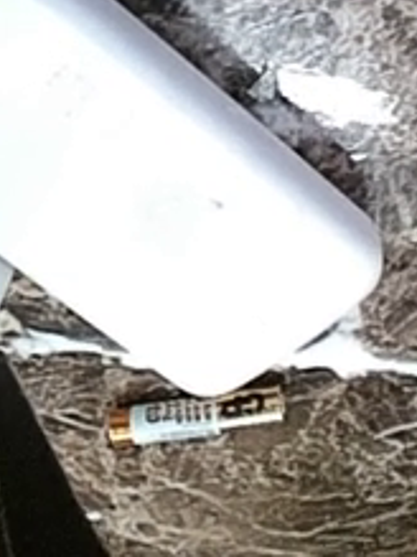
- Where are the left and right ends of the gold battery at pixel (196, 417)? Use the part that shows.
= (107, 429) and (284, 402)
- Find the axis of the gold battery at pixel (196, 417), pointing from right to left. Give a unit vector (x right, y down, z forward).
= x=-0.97, y=0.18, z=0.16
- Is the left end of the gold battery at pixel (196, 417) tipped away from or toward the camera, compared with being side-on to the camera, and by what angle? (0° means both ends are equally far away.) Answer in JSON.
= {"direction": "away", "degrees": 11}
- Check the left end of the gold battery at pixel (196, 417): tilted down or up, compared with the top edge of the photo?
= Down
